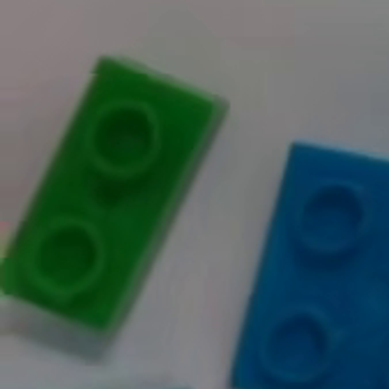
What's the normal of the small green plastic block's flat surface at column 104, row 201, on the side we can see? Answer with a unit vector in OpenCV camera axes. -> (-0.15, 0.02, -0.99)
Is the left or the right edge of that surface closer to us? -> The right edge.
